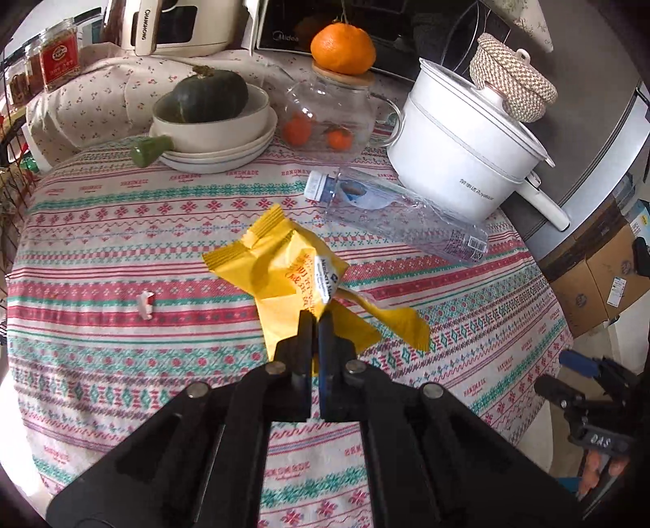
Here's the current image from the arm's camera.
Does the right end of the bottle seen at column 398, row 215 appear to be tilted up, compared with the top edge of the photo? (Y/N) N
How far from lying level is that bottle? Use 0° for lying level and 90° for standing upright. 3 degrees
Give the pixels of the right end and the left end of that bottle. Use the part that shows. column 485, row 255 and column 307, row 182
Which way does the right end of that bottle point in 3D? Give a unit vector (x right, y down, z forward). (0.94, 0.33, 0.05)
